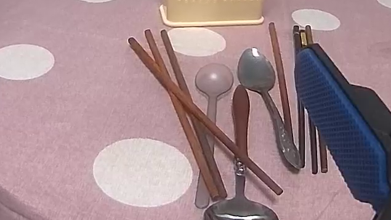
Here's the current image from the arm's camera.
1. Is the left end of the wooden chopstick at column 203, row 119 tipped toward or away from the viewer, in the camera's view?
away
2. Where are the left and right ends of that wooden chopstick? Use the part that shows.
column 127, row 40 and column 281, row 193
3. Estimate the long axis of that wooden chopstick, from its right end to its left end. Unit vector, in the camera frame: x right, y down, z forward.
x=-0.56, y=-0.59, z=0.58
